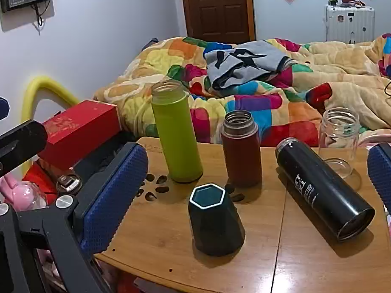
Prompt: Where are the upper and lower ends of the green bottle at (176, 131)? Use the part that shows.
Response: (167, 79) and (188, 182)

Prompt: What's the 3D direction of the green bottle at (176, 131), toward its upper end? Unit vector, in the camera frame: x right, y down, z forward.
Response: x=-0.15, y=-0.84, z=-0.52

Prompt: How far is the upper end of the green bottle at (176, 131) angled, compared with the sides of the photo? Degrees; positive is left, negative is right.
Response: 12

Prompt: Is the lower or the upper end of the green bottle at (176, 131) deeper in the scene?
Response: Lower.

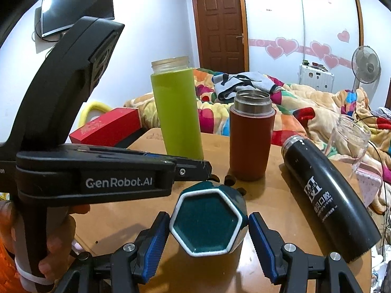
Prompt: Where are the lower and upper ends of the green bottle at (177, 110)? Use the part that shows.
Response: (187, 162) and (168, 58)

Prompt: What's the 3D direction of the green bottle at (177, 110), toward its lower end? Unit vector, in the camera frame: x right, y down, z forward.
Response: x=0.13, y=0.85, z=0.52

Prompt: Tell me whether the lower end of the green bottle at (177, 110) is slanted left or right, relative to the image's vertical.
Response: Right.

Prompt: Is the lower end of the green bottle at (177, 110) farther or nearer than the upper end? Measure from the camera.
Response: Farther.

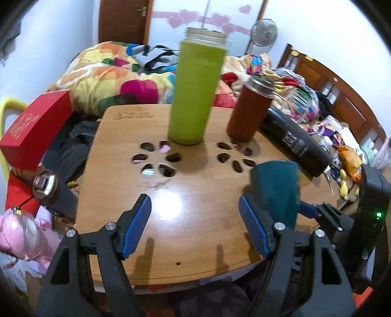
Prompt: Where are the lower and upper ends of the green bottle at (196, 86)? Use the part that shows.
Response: (185, 144) and (208, 29)

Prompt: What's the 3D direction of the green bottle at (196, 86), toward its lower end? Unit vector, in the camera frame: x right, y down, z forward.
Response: x=-0.17, y=0.64, z=0.75

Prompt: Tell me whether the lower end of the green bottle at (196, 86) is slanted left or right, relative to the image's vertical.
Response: Left.

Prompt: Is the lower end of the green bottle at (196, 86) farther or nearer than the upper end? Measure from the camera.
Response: Farther.

